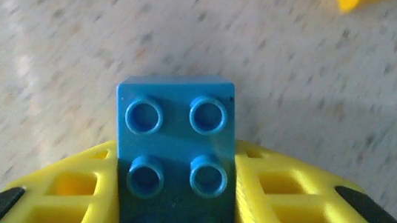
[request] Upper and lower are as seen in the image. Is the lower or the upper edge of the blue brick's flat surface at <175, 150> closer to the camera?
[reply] The upper edge
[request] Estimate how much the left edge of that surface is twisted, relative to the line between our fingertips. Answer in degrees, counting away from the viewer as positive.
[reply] 1
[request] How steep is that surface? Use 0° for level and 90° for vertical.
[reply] 3°
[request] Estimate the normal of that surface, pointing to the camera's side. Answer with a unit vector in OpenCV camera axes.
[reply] (0.06, 0.18, -0.98)
